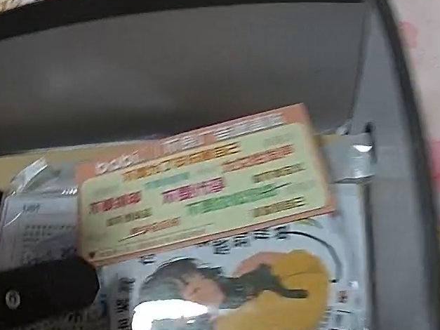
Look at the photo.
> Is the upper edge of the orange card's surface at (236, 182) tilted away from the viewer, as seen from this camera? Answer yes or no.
yes
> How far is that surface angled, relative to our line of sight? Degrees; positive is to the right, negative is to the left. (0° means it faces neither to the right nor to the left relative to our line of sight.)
-7
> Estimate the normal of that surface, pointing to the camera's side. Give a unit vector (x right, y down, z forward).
x=-0.15, y=-0.34, z=-0.93
